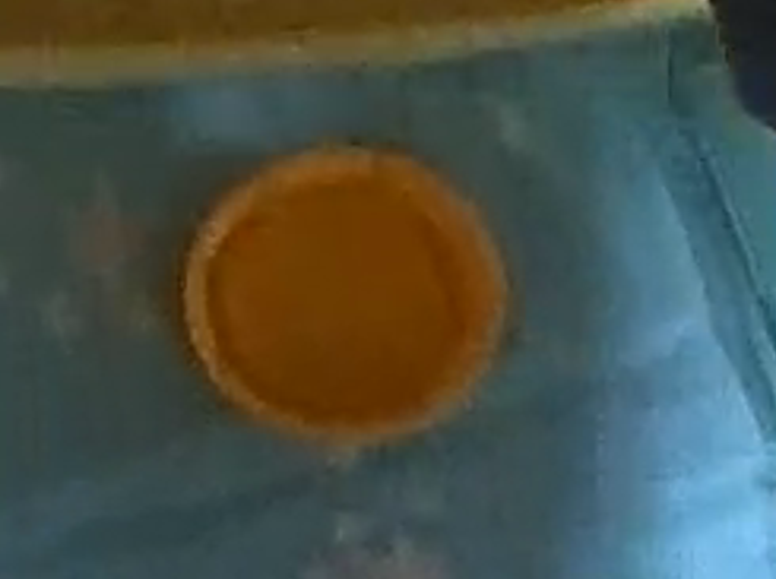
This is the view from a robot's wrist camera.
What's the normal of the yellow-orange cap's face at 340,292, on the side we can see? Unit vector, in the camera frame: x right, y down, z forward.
(0.24, 0.17, -0.95)
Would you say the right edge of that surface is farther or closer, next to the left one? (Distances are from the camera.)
farther
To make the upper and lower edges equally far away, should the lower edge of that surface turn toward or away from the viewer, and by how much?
turn it toward the viewer by 10 degrees
